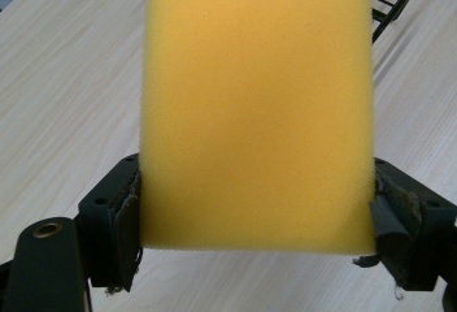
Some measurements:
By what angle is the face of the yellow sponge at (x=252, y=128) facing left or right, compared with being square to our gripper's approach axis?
2 deg left
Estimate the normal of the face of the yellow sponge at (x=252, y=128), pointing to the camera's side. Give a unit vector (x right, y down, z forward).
(-0.02, -0.06, -1.00)
